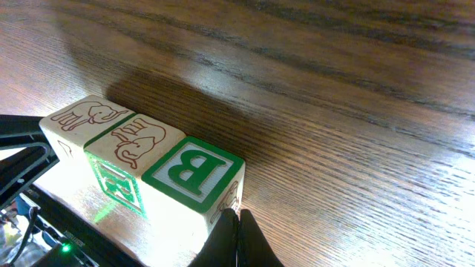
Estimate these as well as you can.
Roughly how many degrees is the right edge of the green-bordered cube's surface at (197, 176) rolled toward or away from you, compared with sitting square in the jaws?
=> Away from me by 4°.
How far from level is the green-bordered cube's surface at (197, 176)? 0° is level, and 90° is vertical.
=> 88°.
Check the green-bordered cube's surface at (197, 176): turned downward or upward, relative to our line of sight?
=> Upward.
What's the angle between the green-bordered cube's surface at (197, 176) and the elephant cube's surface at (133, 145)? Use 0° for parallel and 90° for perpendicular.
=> 2°.
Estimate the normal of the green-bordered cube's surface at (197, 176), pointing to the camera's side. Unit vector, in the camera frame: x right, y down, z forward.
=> (0.08, -0.74, -0.67)
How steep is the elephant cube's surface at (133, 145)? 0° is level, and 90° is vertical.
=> 88°.
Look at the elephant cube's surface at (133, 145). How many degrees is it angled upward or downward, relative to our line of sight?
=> Upward by 48°.
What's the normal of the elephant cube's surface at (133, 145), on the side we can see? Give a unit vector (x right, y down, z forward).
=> (0.05, -0.76, -0.65)
